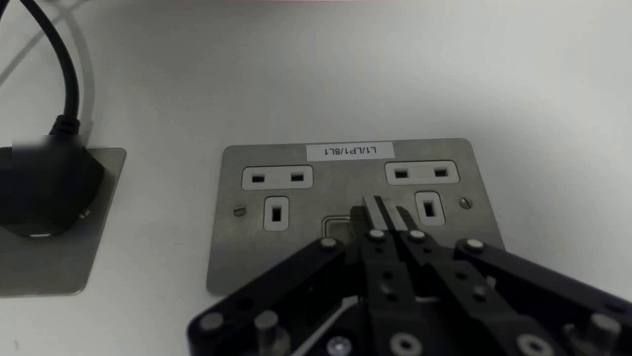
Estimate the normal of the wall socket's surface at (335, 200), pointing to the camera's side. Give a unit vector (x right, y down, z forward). [-0.01, -0.51, -0.86]
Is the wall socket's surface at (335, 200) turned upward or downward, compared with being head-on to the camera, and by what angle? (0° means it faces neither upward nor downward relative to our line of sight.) up by 27°
